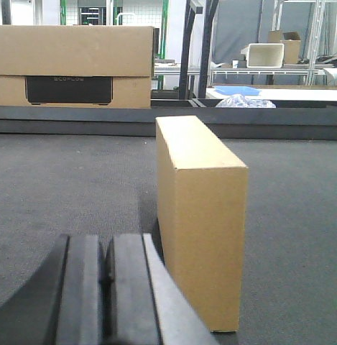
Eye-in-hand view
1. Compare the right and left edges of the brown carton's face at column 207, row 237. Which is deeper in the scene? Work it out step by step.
Normal (right, down, forward): x=0.16, y=0.34, z=-0.93
Result: the right edge
